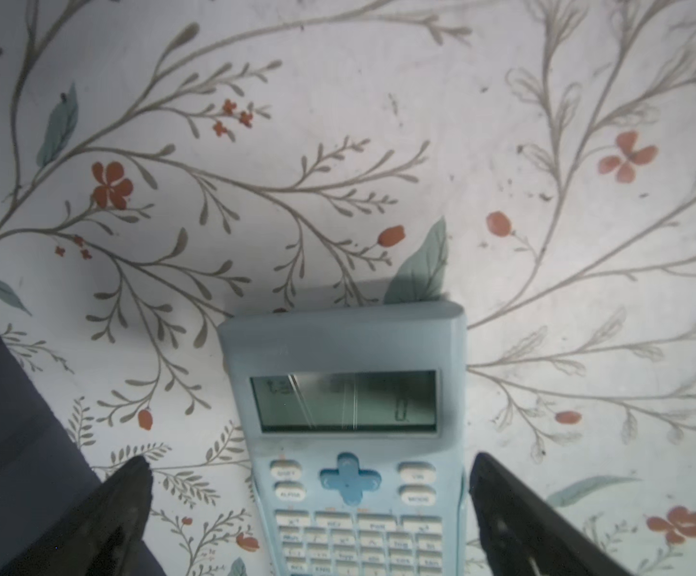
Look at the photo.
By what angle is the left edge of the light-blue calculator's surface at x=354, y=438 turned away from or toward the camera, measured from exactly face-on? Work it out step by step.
Normal (right, down, forward): [-0.04, 0.34, -0.94]
Result: 3 degrees away
